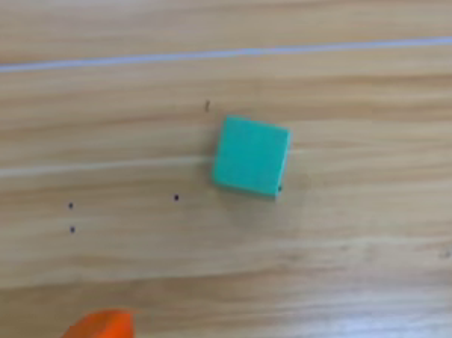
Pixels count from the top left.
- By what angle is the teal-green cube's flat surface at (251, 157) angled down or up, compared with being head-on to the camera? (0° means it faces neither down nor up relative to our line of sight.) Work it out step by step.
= Normal (right, down, forward): (-0.08, -0.18, -0.98)
Result: 11 degrees up.
